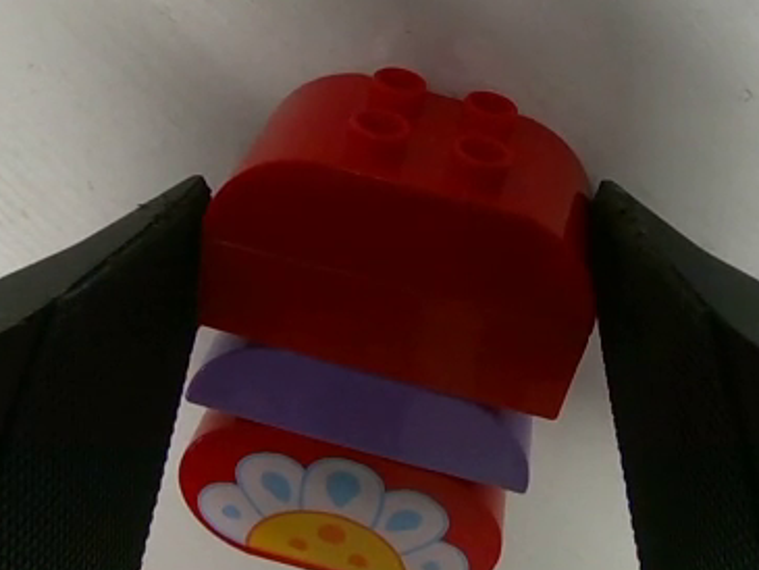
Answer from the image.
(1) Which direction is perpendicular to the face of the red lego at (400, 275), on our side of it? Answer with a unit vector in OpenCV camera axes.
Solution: x=-0.15, y=0.62, z=-0.77
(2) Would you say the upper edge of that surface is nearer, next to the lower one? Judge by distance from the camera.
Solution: Yes.
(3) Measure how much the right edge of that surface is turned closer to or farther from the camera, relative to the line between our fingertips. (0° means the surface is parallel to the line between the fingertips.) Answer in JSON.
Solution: {"direction": "closer", "degrees": 5}
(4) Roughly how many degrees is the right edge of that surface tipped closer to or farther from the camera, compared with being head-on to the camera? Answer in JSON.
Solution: {"direction": "closer", "degrees": 9}
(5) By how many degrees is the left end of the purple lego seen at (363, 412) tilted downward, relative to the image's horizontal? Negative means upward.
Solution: -16
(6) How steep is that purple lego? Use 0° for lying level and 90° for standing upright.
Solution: 1 degree.
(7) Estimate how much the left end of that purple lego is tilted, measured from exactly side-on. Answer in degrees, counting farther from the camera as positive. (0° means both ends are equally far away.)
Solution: 2
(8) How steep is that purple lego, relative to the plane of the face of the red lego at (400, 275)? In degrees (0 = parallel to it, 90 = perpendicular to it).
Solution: 4 degrees.
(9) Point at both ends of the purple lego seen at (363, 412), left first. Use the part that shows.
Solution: (196, 364) and (532, 460)
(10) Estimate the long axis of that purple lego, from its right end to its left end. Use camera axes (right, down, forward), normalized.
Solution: x=-0.96, y=-0.27, z=0.06
